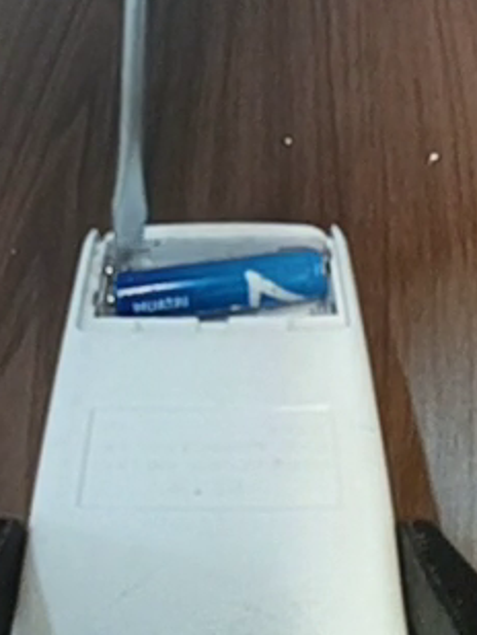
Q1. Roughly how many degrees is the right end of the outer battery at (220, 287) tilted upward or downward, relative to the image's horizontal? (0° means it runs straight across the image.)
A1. Upward by 6 degrees.

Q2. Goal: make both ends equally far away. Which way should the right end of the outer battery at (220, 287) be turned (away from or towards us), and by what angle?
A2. Turn it towards us by 5 degrees.

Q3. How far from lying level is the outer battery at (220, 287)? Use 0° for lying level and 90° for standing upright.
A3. 24 degrees.

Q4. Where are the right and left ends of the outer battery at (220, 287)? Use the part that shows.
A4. (327, 275) and (113, 297)

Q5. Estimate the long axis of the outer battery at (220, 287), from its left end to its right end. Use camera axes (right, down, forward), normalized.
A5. [0.99, -0.11, 0.11]

